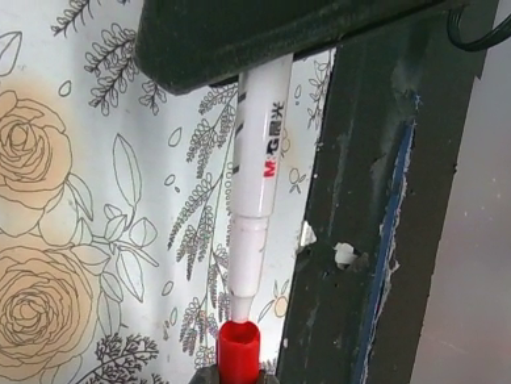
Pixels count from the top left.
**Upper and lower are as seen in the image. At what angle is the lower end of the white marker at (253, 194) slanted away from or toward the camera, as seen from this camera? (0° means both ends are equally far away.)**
22 deg away

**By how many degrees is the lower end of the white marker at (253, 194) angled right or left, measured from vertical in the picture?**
6 deg left

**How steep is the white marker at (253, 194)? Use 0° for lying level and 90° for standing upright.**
17 deg

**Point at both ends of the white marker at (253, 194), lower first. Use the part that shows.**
(239, 321) and (268, 53)

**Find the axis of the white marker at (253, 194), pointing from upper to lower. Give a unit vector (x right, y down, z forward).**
x=-0.10, y=0.93, z=0.35

